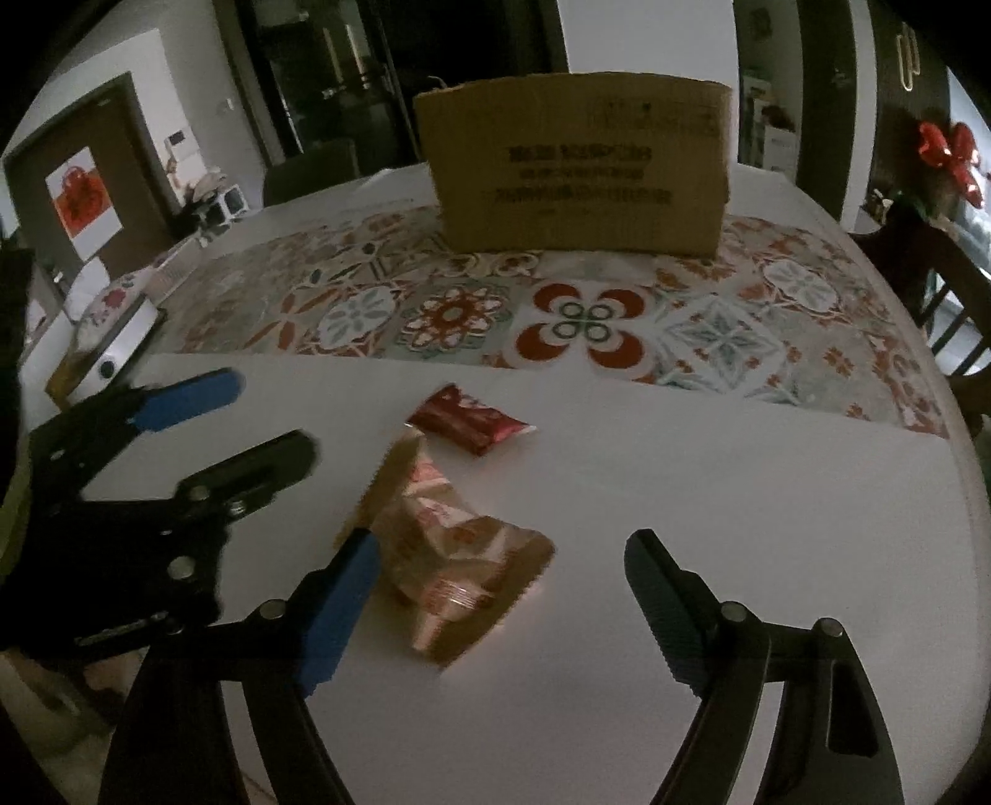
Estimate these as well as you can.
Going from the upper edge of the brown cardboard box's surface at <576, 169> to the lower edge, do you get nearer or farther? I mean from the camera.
farther

